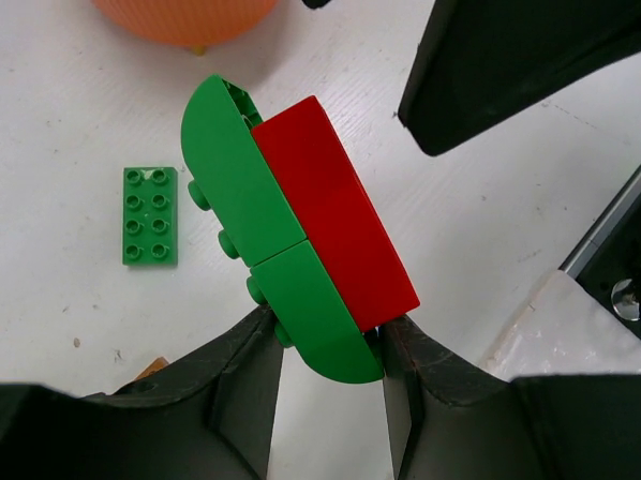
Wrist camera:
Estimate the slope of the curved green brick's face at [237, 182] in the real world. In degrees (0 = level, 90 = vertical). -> 25°
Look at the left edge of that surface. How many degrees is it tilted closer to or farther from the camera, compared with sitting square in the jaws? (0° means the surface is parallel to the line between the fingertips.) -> farther by 4°
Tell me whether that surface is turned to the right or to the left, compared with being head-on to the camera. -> left
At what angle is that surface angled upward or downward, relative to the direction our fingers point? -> up by 35°
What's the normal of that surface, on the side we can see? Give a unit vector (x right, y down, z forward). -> x=-0.12, y=0.23, z=-0.97
